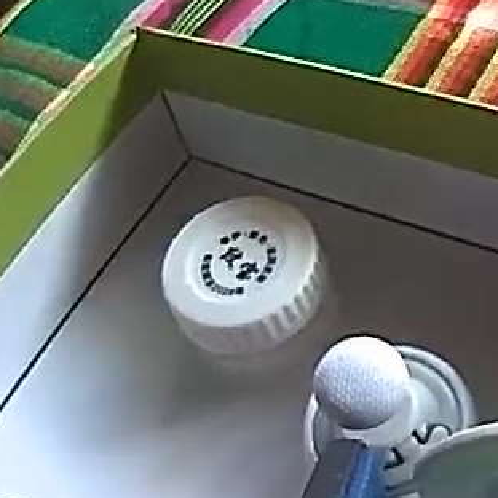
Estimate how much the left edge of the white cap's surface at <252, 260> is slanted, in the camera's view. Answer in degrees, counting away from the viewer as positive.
20
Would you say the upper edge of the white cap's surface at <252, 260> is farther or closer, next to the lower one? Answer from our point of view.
Farther
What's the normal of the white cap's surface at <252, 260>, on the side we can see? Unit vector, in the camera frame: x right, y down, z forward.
[-0.28, -0.60, -0.75]
